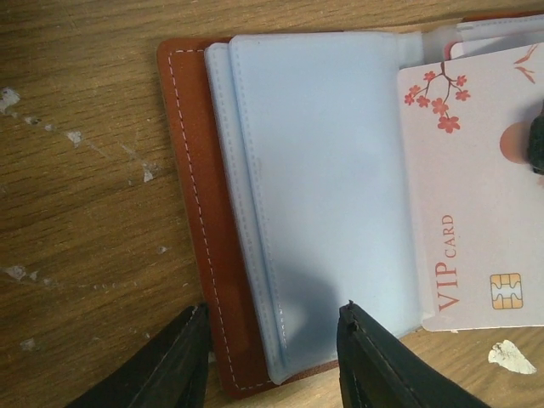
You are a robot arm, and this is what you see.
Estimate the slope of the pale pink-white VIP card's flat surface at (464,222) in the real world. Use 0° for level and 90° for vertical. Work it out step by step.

Normal (right, down, forward): [-0.30, 0.05, -0.95]
Up: [0.23, -0.02, -0.97]
Result: 31 degrees

